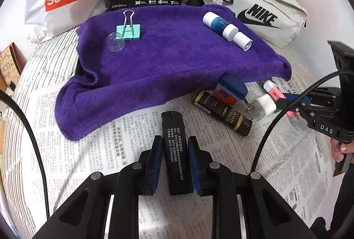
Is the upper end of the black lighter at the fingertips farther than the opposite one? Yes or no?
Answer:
Yes
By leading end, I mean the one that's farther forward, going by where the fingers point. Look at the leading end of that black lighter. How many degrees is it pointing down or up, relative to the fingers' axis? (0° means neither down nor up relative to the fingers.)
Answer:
Up by 43 deg
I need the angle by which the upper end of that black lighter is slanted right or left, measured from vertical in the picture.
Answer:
Left by 6 deg
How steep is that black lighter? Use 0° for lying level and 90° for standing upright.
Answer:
0 deg
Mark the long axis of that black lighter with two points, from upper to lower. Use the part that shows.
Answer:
(172,110) and (180,194)
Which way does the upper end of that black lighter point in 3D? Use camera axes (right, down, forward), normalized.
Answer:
x=-0.10, y=-0.89, z=0.44
